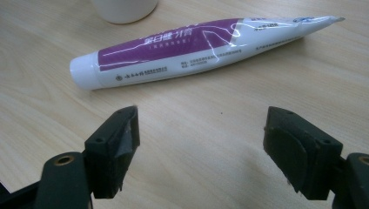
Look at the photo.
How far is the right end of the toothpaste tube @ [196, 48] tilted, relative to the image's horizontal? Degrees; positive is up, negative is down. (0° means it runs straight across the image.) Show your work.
Ends: right [343, 17]; left [72, 75]
Result: 12
